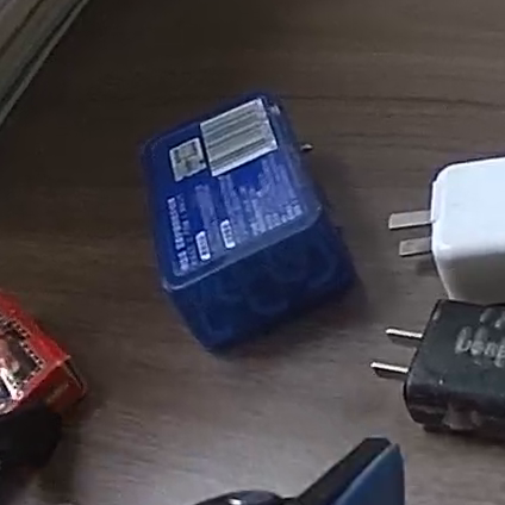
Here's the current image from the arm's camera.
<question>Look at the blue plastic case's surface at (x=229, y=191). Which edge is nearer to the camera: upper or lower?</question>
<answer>Lower</answer>
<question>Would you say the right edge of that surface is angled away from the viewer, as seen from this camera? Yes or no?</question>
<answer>No</answer>
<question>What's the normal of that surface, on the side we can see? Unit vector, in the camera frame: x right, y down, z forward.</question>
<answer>(-0.39, -0.65, -0.65)</answer>
